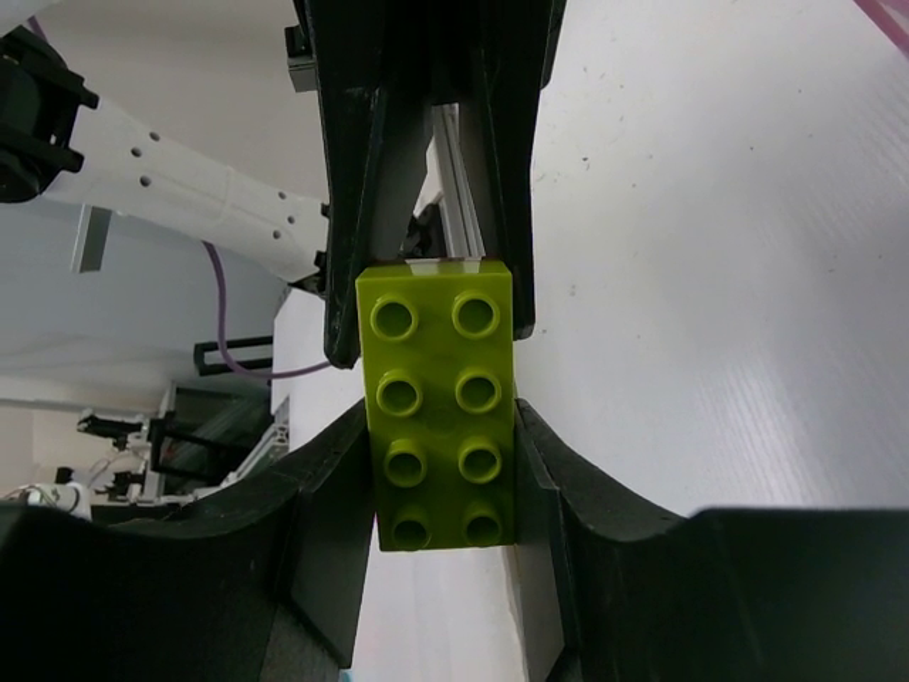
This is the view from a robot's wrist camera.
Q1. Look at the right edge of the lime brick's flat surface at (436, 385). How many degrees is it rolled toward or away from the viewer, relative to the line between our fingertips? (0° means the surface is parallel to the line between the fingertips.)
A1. 2° away from the viewer

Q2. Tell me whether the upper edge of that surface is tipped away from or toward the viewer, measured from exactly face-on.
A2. toward the viewer

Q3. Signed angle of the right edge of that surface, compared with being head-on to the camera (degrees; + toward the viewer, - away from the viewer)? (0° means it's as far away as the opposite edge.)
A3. 2

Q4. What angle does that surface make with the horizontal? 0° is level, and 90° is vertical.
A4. 61°

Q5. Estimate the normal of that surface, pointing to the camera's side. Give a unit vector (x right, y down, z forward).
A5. (0.00, 0.21, -0.98)

